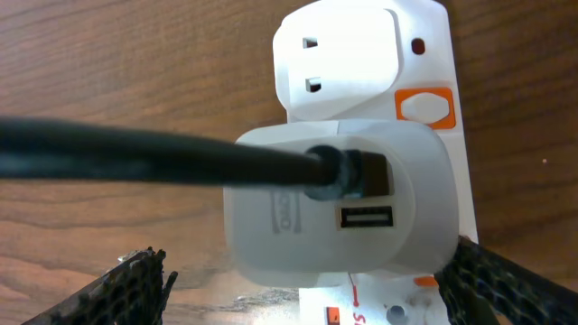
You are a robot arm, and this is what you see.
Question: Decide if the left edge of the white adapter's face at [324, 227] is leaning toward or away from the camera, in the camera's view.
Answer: away from the camera

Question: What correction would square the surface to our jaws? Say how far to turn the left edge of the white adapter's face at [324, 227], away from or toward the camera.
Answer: turn it toward the camera by 18 degrees

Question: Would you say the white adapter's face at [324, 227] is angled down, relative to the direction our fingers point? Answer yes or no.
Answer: no

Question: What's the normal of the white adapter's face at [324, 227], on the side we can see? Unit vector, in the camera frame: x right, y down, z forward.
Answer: (-0.30, -0.08, -0.95)

